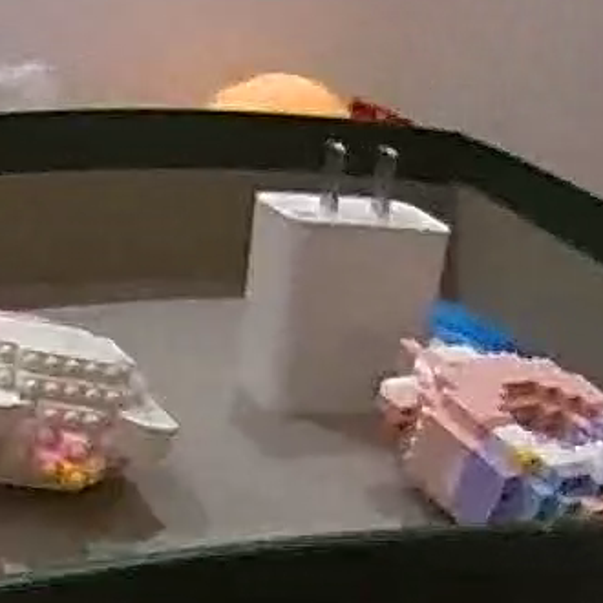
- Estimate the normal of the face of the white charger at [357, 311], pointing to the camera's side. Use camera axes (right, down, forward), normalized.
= [0.37, 0.32, -0.87]
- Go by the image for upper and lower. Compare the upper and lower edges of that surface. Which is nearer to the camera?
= the upper edge
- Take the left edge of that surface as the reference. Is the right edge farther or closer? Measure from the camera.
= farther
